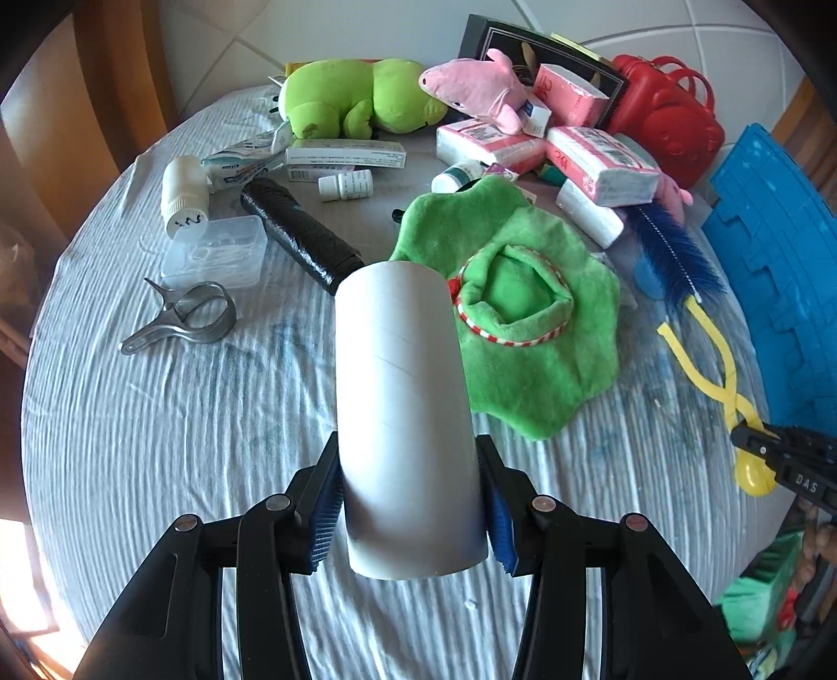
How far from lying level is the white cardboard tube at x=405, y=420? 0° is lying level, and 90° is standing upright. 0 degrees
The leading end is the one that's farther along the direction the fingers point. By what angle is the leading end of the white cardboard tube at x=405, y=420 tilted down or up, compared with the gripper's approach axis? up by 53 degrees
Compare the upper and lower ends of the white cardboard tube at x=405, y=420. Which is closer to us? lower
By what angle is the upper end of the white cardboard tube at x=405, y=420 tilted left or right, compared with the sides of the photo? left by 6 degrees
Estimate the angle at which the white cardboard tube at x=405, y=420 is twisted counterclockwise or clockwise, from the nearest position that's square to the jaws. counterclockwise by 7 degrees
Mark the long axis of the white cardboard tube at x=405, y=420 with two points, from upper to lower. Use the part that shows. x=391, y=261 and x=422, y=577
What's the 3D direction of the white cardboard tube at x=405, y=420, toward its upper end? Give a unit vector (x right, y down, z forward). [-0.11, -0.90, 0.42]
